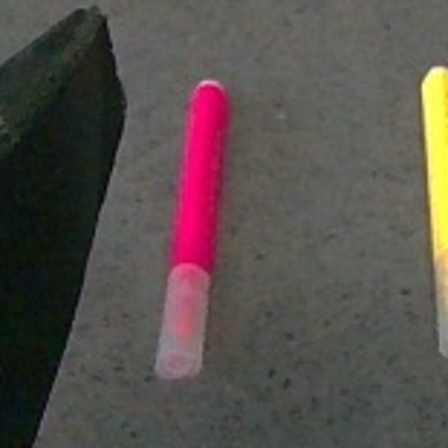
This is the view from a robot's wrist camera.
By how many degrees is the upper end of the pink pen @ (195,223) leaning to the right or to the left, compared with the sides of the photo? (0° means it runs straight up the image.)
To the right by 7°

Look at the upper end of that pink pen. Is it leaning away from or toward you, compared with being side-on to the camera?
Away from me

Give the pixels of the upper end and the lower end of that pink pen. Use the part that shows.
(212,82) and (177,377)

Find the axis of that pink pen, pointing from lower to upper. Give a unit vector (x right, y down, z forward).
(0.05, -0.80, 0.60)

